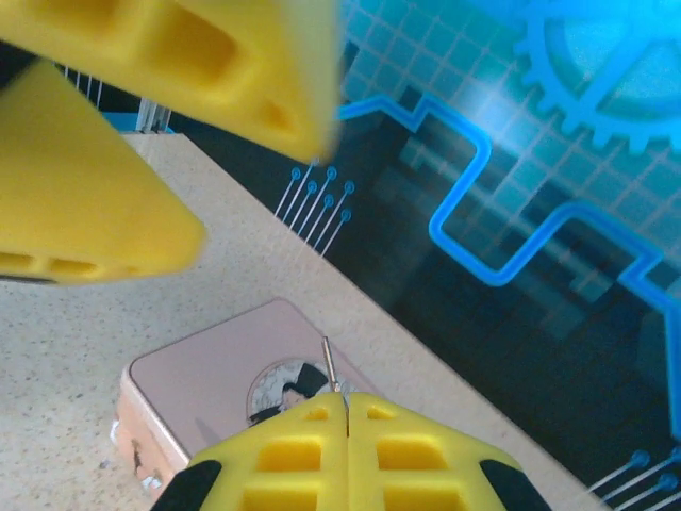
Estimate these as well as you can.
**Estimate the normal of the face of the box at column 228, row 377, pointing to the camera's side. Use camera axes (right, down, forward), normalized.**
(0.44, -0.74, -0.51)

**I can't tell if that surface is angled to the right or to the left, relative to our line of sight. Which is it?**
Right

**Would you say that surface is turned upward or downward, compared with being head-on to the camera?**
Up

